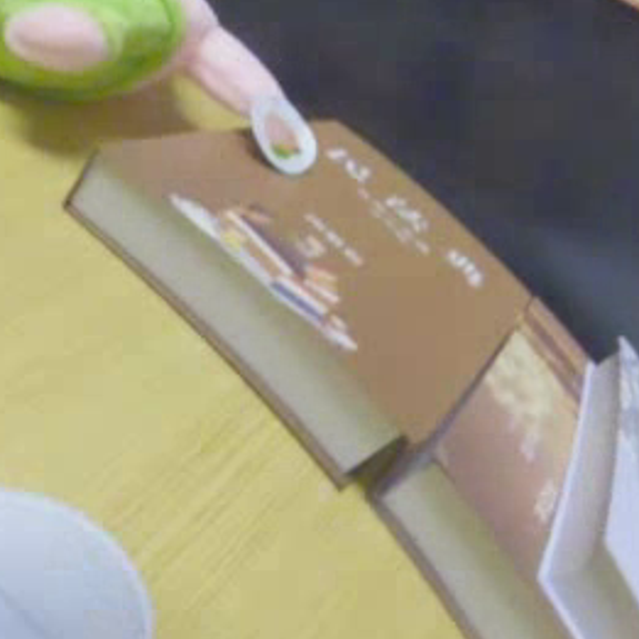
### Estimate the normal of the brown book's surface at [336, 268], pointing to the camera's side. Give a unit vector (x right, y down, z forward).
x=0.59, y=-0.63, z=-0.50

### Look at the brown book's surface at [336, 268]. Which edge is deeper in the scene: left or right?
the right edge

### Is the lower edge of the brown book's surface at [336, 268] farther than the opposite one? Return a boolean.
false

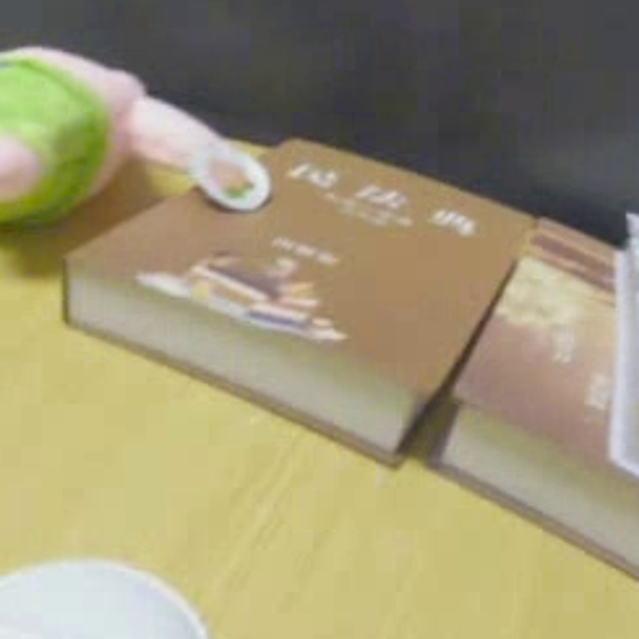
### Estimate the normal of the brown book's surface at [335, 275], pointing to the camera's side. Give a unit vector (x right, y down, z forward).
x=0.19, y=-0.84, z=-0.50

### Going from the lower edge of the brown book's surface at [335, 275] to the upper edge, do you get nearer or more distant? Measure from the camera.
more distant

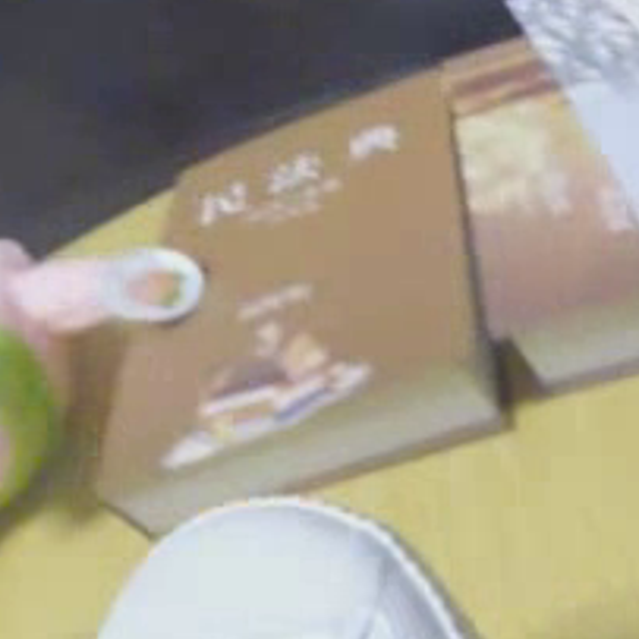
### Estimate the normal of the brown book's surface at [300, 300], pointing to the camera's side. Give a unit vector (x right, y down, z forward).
x=-0.52, y=-0.66, z=-0.55

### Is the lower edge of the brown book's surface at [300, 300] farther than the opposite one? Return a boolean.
false

